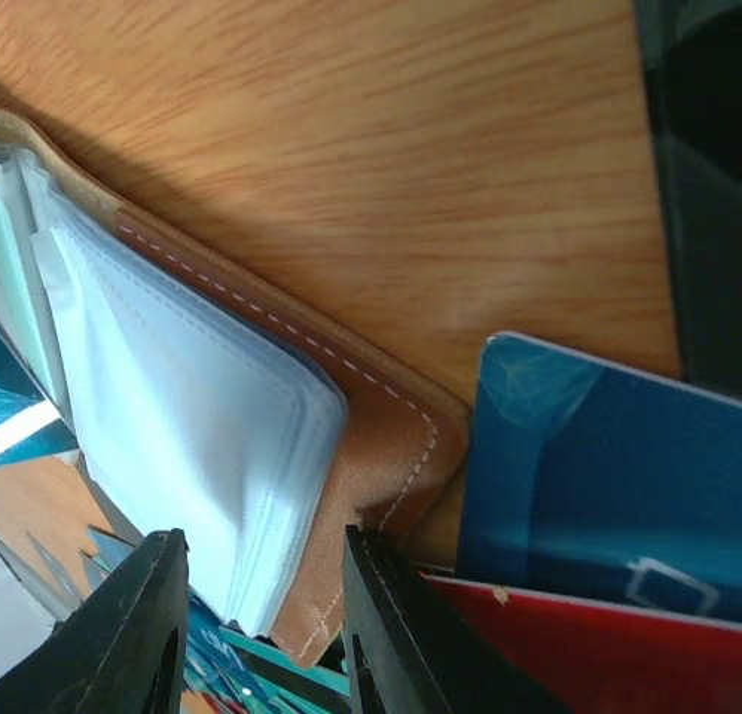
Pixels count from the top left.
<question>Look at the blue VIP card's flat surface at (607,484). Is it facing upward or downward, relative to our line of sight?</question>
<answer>Downward.</answer>
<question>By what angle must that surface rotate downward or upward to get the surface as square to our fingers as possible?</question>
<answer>Turn it upward by 15 degrees.</answer>
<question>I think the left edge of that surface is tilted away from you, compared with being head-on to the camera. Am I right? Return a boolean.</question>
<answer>True</answer>
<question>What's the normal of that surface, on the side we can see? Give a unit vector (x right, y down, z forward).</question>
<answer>x=-0.56, y=0.49, z=-0.67</answer>
